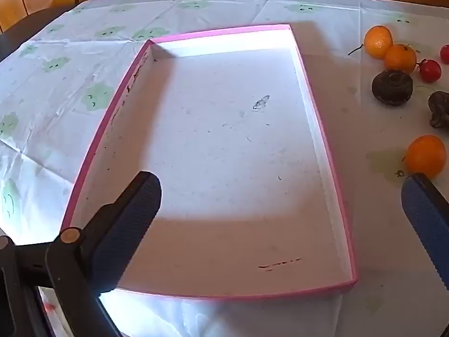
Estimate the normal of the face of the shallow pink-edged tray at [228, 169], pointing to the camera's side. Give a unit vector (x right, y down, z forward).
x=-0.17, y=-0.59, z=-0.79
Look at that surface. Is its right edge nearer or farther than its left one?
nearer
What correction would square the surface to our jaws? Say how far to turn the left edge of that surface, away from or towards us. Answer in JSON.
{"turn": "towards", "degrees": 2}
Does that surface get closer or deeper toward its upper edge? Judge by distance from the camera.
deeper
